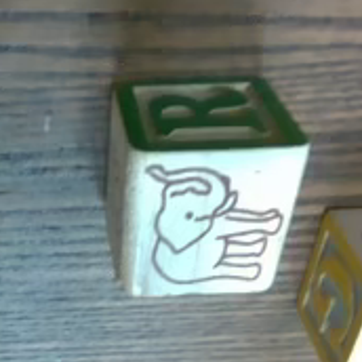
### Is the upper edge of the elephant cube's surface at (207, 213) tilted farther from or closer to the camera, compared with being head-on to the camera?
Closer.

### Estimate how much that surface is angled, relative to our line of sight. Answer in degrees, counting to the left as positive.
-15

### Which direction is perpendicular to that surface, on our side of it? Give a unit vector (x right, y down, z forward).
(0.19, 0.48, -0.85)

